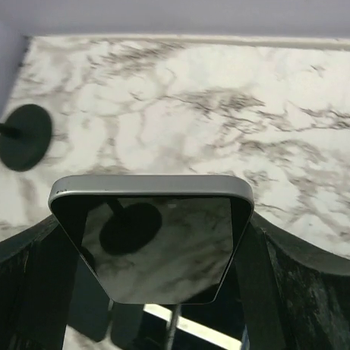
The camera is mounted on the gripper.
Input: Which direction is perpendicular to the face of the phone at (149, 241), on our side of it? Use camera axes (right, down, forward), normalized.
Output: (0.00, 0.76, -0.65)
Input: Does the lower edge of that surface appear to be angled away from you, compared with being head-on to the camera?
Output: Yes.
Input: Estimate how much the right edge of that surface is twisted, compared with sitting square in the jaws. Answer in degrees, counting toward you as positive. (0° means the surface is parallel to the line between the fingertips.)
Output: 1
